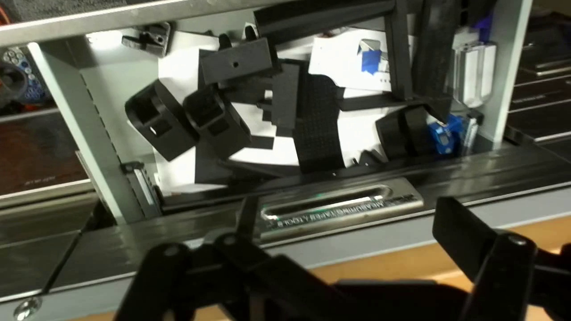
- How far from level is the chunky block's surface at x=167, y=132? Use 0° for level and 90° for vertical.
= 3°.
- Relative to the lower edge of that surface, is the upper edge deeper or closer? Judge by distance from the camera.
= Closer.
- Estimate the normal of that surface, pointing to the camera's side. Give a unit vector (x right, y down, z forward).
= x=0.07, y=0.45, z=-0.89
